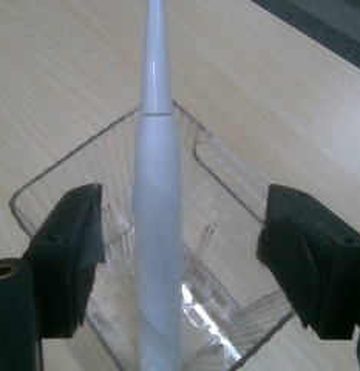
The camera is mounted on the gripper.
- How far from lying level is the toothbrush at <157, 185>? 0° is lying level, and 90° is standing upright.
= 39°.
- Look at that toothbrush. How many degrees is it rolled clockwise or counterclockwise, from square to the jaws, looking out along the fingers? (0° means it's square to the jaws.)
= 1° counterclockwise.
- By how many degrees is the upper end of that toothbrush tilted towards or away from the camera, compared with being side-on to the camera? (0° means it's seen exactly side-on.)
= 13° towards the camera.
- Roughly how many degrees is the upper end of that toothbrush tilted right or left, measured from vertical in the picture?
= 0°.
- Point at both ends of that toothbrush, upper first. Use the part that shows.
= <156, 0> and <159, 370>
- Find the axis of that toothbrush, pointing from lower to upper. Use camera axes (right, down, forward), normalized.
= x=0.01, y=-0.98, z=-0.17
